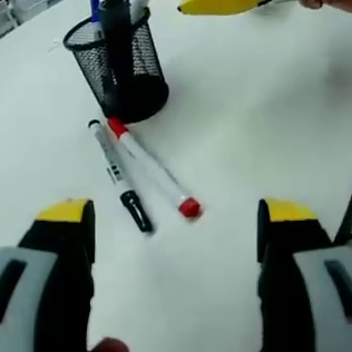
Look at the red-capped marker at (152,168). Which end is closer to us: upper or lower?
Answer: Lower
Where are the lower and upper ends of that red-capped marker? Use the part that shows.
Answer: (198,215) and (109,118)
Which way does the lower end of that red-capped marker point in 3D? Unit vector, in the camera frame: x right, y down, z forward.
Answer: [0.61, 0.61, -0.50]
